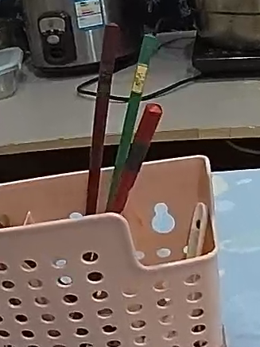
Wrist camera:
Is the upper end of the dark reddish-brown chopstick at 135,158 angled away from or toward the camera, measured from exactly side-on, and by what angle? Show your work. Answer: Ends: upper 156,103; lower 115,213
Axis, lower to upper (right, down, forward): x=0.26, y=-0.72, z=-0.64
Result: 38° toward
